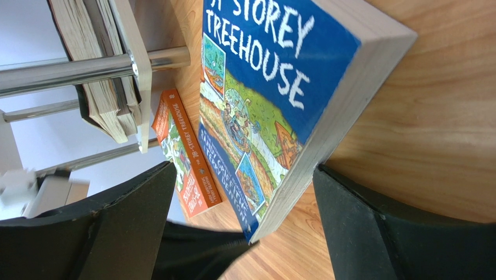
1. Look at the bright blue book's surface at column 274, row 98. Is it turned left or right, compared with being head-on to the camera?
Left.
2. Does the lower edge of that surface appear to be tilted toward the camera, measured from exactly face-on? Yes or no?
No.
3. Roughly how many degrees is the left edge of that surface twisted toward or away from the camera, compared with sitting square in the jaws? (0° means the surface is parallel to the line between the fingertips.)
58° away.
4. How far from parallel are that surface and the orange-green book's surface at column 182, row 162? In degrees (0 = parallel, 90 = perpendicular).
6°.
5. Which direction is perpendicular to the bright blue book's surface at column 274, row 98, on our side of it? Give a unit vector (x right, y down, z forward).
(-0.84, 0.31, -0.44)
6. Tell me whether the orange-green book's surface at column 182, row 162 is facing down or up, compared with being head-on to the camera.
Down.
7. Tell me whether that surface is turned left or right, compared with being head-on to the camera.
Left.
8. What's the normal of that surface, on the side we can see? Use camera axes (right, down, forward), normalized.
(-0.81, 0.26, -0.52)
